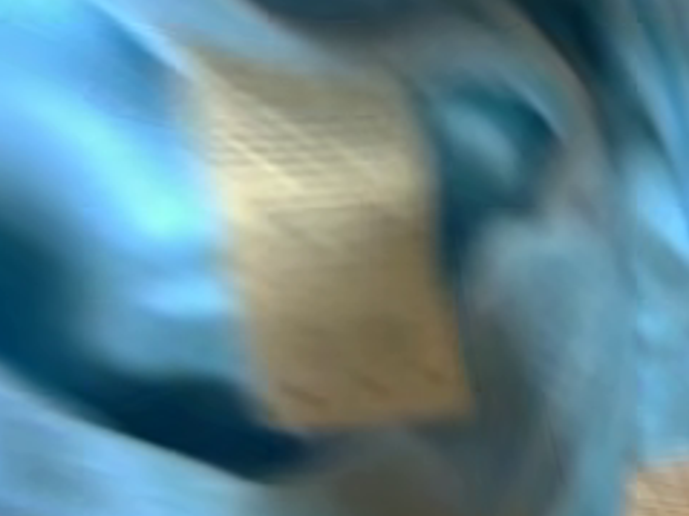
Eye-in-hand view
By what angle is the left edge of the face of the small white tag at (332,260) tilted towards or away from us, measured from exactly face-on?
14 deg away
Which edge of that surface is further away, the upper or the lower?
lower
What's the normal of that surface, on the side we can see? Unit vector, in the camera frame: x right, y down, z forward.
(-0.22, 0.25, -0.94)
